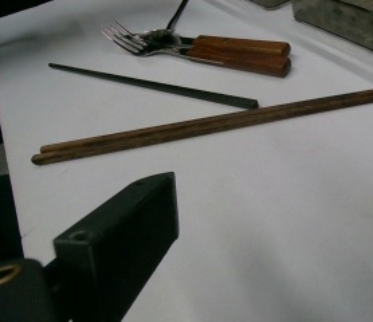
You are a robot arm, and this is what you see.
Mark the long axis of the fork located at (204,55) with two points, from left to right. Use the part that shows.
(102,41) and (290,66)
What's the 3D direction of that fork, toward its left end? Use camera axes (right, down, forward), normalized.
[-0.72, -0.25, 0.65]
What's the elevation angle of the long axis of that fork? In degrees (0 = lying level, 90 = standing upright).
1°
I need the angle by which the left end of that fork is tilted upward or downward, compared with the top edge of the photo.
8° up
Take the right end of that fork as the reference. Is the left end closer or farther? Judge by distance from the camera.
farther
